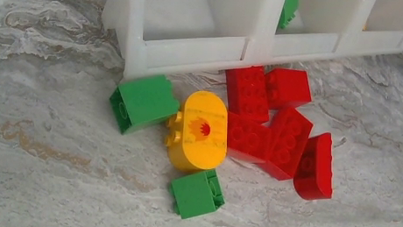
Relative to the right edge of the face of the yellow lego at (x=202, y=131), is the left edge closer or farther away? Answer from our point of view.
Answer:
Closer.
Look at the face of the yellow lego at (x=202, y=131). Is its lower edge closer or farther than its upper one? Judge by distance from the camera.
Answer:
Closer.
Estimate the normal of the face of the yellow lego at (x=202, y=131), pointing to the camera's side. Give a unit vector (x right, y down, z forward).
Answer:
x=0.41, y=-0.27, z=-0.87
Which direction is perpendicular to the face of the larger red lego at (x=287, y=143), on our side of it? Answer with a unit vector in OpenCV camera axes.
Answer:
x=0.43, y=-0.29, z=-0.85
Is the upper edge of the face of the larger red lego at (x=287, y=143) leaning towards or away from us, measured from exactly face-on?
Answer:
Away.
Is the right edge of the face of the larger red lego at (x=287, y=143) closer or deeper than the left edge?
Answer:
Deeper.
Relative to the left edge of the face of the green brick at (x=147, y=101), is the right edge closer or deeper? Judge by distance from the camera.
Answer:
Deeper.
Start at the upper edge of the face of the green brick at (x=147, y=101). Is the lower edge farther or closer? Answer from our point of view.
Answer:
Closer.
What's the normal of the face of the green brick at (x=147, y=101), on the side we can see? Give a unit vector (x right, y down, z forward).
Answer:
x=0.43, y=-0.26, z=-0.86
